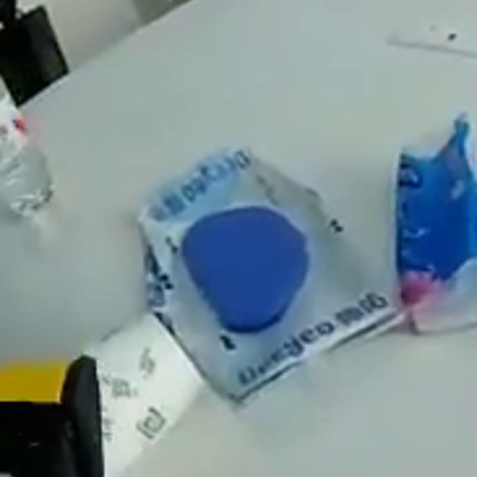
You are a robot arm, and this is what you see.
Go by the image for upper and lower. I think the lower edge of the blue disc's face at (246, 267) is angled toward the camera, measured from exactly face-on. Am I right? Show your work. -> Normal (right, down, forward): x=-0.34, y=-0.68, z=-0.65
Result: Yes.
